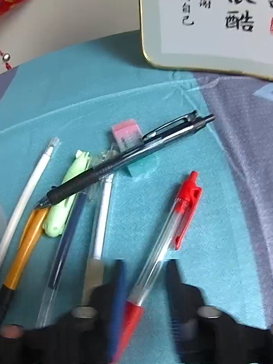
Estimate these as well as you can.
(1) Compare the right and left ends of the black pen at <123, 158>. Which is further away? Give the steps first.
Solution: Ends: left <36, 209>; right <212, 112>
Axis, right to left (right, down, forward): x=-0.86, y=0.49, z=-0.14
Result: right
